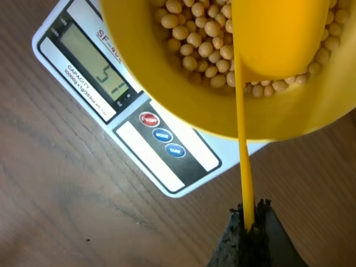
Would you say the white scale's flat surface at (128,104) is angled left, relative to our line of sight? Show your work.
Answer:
Normal (right, down, forward): (-0.38, 0.38, -0.84)
Result: yep
